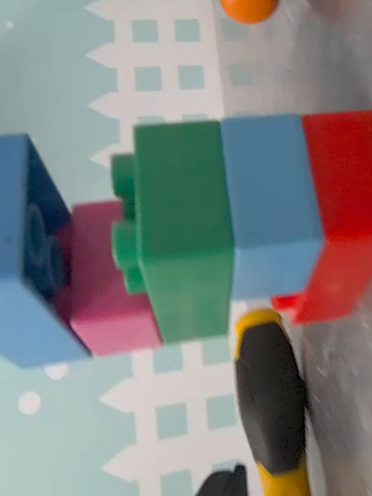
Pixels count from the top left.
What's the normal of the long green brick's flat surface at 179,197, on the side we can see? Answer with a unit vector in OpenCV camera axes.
(-0.08, -0.36, -0.93)
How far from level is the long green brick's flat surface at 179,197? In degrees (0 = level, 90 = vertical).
88 deg
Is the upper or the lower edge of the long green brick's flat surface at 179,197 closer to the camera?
lower
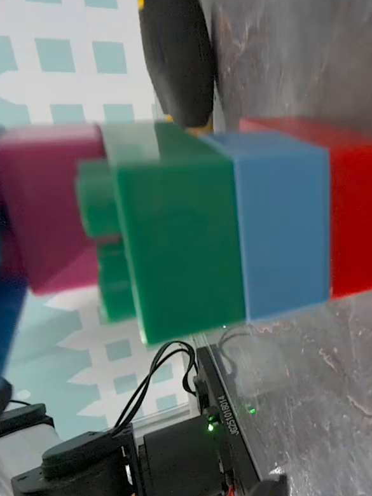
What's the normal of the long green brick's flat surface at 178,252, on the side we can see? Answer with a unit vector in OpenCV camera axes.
(0.13, 0.30, -0.94)
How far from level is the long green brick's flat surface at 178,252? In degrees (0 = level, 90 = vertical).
87 deg
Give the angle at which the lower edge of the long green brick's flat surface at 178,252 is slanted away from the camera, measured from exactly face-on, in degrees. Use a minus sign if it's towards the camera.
18
